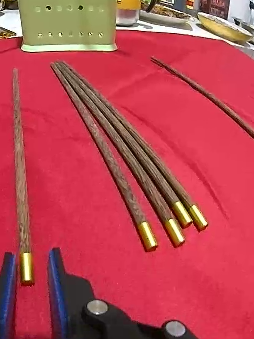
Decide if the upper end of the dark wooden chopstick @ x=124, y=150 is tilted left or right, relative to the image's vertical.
Left.
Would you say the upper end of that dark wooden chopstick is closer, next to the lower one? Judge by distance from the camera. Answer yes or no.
No.
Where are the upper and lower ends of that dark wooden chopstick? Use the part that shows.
x=57, y=63 and x=180, y=245
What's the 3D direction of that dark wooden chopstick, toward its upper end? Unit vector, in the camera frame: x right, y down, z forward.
x=-0.44, y=-0.69, z=0.58
